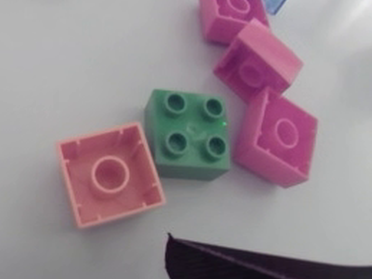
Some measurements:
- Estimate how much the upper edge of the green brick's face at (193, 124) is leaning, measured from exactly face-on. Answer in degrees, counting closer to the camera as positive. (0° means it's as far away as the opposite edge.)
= -22
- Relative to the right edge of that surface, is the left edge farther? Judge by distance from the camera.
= nope
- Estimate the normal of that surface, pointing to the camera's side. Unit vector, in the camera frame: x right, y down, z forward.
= [0.26, -0.32, -0.91]
